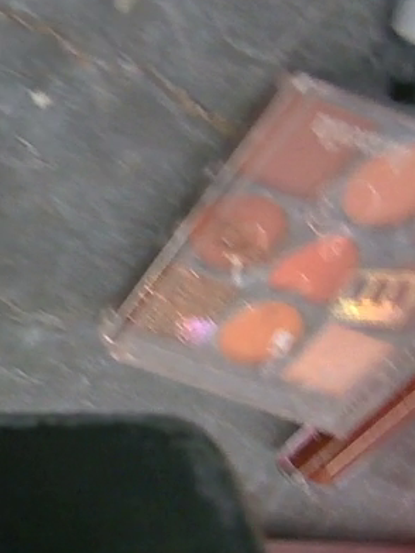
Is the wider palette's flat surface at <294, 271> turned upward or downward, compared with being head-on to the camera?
Down.
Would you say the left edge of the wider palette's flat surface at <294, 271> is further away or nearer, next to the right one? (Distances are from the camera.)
Nearer.
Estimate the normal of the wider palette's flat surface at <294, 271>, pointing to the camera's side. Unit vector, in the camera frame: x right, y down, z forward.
x=0.35, y=0.56, z=-0.75
